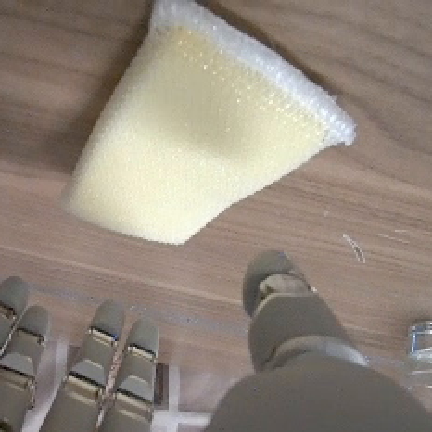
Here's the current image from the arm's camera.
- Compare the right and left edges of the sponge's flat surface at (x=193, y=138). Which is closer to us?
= right
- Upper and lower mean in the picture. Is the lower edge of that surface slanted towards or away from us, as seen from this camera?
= away
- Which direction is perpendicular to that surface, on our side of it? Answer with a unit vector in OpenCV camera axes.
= (-0.12, 0.79, -0.61)
